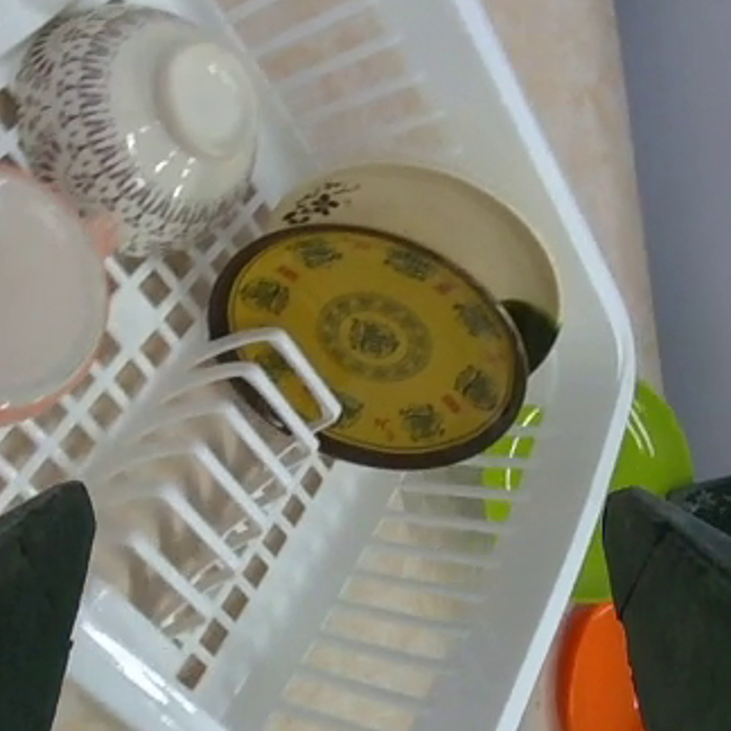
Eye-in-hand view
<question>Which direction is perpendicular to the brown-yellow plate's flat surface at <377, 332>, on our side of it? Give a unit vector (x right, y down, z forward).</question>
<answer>(-0.27, 0.68, -0.68)</answer>
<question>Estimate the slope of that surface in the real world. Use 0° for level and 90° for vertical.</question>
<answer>75 deg</answer>
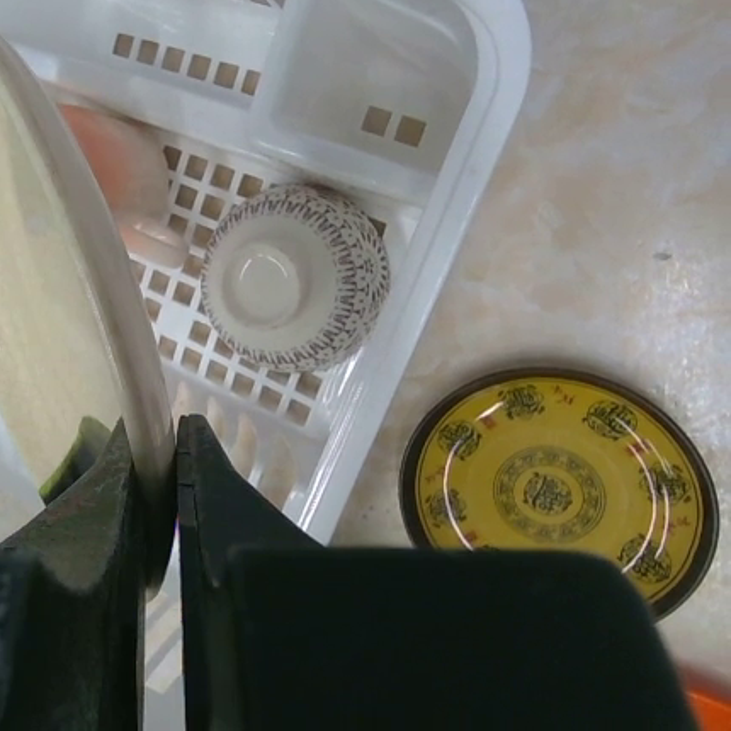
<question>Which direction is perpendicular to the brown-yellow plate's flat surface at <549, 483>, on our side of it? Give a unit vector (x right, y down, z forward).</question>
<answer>(-0.22, 0.19, -0.96)</answer>
